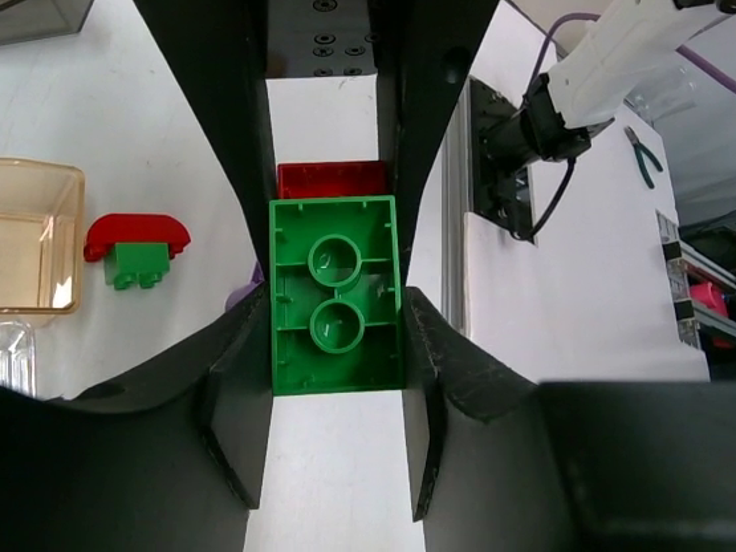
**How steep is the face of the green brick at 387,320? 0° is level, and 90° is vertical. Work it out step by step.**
Normal (right, down, forward): x=0.07, y=-0.13, z=-0.99
Up: x=0.61, y=-0.24, z=-0.75
Result: 35°

